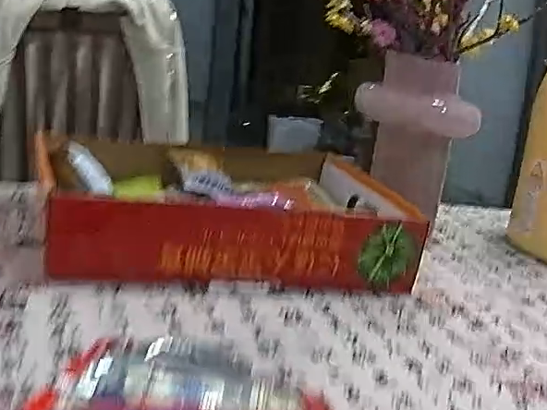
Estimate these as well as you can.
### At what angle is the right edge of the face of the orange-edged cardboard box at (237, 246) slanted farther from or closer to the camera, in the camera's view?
Farther from the camera by 17°

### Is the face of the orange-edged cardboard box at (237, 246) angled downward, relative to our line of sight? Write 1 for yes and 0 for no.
1

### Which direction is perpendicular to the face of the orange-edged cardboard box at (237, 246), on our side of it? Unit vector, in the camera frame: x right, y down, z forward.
(0.32, 0.33, -0.89)

